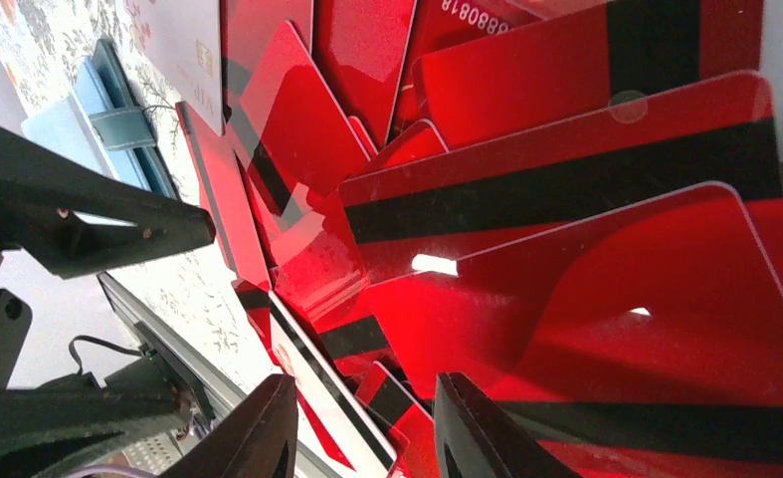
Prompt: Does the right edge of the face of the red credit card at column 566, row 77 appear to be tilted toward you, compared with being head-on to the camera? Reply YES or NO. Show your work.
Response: Normal (right, down, forward): (-0.64, 0.32, -0.70)
Result: YES

